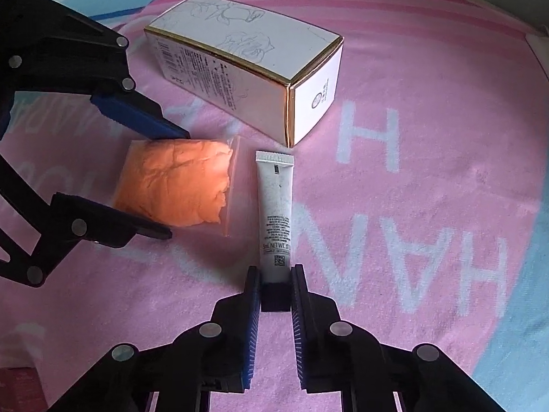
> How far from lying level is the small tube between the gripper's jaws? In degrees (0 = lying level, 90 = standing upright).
4°
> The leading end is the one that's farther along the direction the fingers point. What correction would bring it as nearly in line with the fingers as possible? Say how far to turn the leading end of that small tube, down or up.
turn it 51° down
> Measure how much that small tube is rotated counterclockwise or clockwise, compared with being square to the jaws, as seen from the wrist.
0°
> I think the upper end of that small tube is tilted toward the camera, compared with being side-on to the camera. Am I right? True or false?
false
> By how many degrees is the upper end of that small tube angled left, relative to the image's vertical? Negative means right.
0
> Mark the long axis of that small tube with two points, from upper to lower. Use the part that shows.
(275, 151) and (276, 311)
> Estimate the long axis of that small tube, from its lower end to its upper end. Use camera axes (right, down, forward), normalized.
(0.00, -0.91, 0.41)
